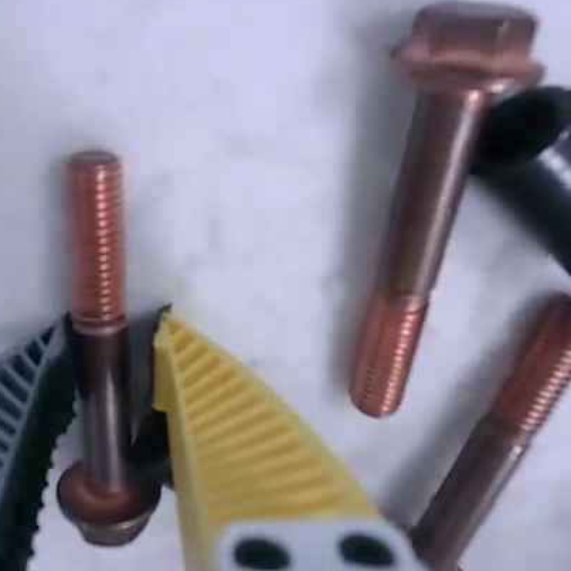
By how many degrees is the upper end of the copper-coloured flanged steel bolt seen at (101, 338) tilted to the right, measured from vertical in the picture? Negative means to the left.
-1
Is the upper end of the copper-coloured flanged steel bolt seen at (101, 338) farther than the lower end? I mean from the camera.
No.
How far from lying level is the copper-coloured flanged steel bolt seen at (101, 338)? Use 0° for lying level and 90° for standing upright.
4 deg.
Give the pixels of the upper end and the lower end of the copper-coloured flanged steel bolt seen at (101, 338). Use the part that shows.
(96, 151) and (106, 545)
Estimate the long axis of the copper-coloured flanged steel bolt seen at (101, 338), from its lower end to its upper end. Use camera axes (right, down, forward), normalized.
x=0.07, y=-0.92, z=-0.38
